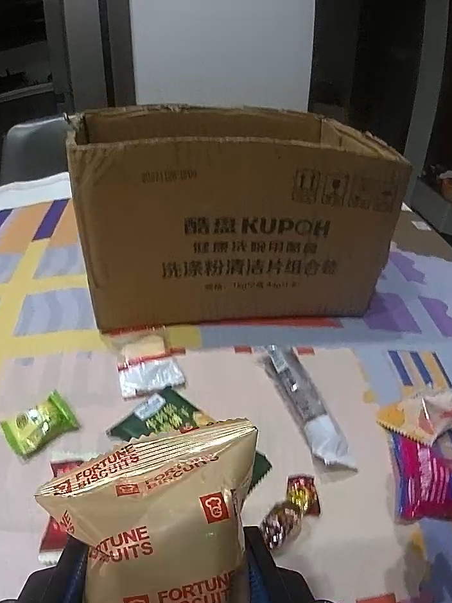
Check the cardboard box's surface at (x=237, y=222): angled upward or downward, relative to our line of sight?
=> down
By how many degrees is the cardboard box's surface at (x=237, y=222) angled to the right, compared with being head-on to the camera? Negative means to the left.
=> 16
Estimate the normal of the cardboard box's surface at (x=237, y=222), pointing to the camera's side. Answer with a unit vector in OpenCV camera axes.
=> (0.21, 0.62, -0.76)
